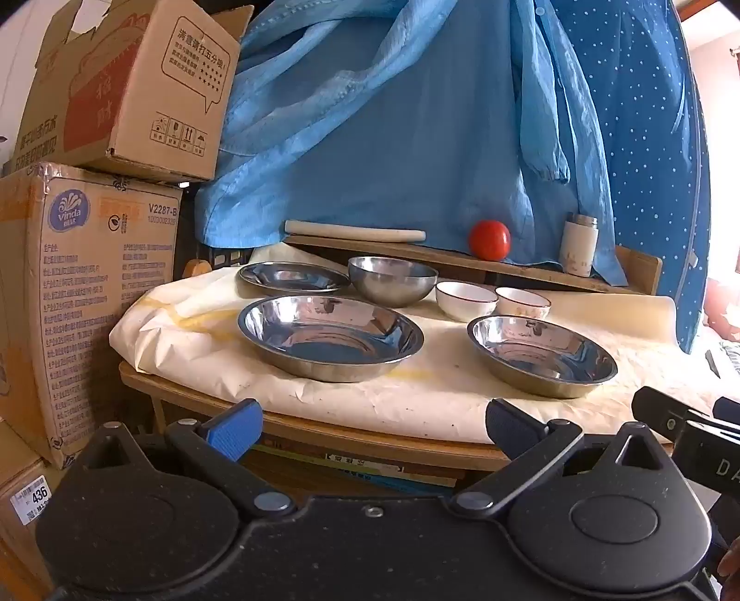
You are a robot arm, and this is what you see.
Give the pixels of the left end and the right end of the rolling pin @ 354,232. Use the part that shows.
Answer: 284,228 and 425,239
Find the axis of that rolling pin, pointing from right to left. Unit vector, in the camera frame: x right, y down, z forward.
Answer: [-0.99, -0.06, -0.14]
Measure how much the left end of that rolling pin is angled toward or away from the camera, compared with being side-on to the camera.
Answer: 5 degrees toward.
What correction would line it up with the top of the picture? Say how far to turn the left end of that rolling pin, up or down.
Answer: Turn it 5 degrees down.
